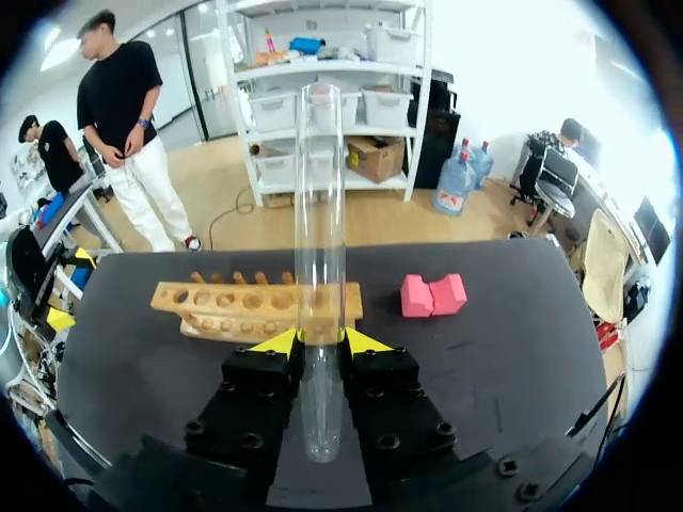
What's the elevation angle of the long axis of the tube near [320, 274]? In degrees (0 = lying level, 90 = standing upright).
38°
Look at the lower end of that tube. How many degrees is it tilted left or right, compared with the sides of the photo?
0°
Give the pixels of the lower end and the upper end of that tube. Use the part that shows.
[323, 462] and [322, 83]
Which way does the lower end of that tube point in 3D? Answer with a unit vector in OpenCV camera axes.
[0.00, 1.00, -0.02]
